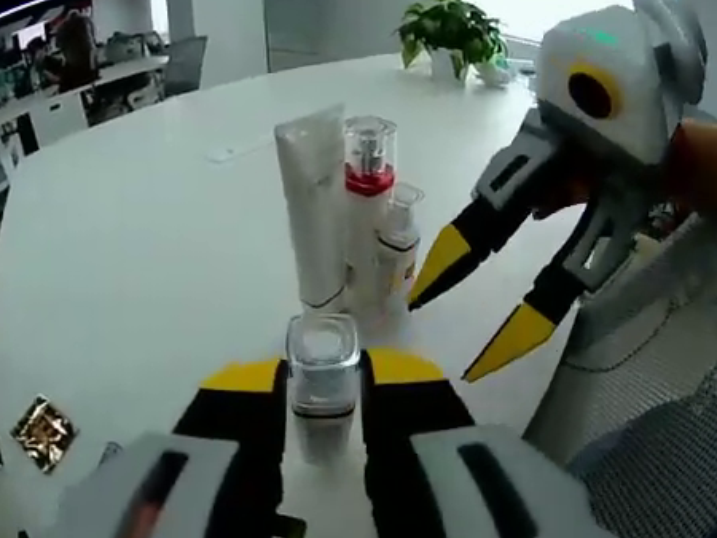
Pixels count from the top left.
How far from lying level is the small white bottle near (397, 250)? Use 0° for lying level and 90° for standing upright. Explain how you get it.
Ends: upper (402, 183); lower (390, 316)
Axis, lower to upper (right, down, forward): (0.01, -0.77, -0.64)
Up: (0.04, -0.72, -0.70)
Result: 85 deg.
